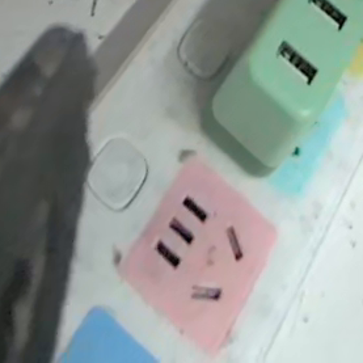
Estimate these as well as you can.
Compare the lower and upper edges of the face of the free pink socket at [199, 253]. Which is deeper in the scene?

upper

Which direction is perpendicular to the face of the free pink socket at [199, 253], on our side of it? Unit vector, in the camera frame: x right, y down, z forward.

(0.17, -0.29, -0.94)

